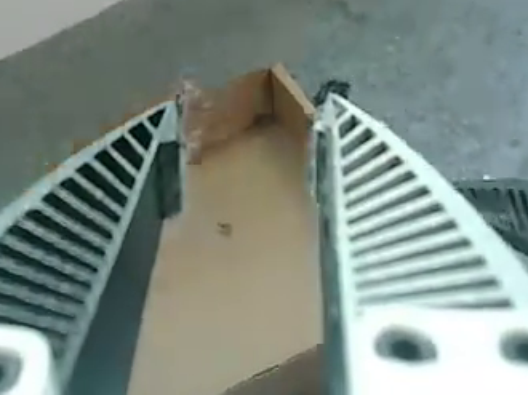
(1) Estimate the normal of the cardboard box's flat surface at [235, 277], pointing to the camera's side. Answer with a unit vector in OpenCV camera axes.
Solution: [-0.15, -0.56, -0.81]
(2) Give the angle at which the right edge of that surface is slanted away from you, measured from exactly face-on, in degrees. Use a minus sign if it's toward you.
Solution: -11
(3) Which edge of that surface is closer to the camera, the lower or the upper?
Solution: the lower edge
